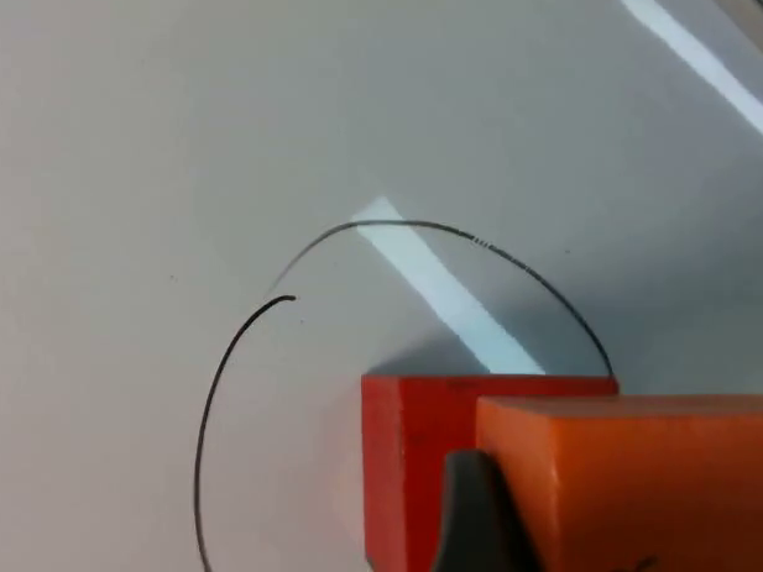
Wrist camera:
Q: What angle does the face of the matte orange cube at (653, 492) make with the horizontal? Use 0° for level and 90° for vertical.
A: 17 degrees
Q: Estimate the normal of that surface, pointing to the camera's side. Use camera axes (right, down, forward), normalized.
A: x=-0.10, y=-0.22, z=-0.97
